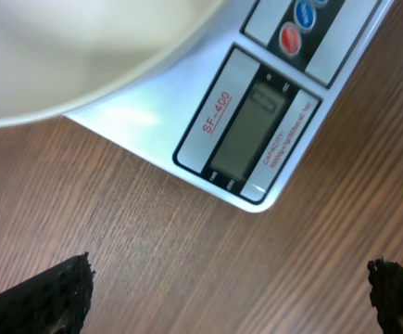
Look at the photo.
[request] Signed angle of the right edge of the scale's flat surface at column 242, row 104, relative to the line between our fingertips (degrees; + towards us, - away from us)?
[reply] -6
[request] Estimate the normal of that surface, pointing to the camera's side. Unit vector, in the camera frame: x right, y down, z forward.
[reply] (-0.01, 0.21, -0.98)
